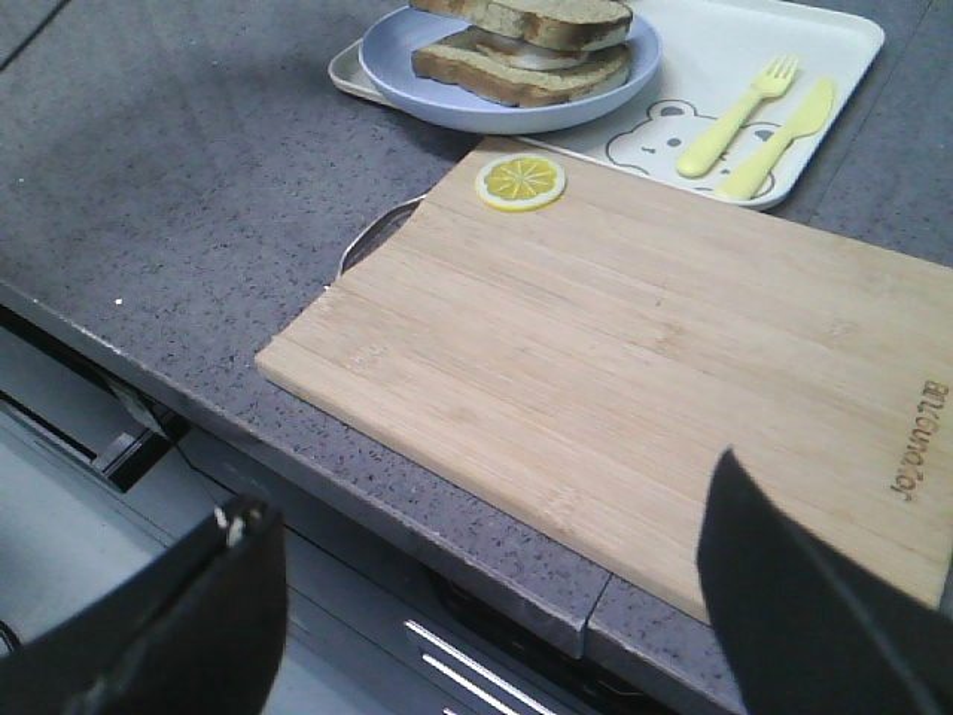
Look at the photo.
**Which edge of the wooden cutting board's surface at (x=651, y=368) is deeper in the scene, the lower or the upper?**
upper

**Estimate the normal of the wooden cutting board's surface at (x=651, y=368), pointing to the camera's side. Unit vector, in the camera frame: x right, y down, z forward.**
[-0.09, -0.63, -0.77]

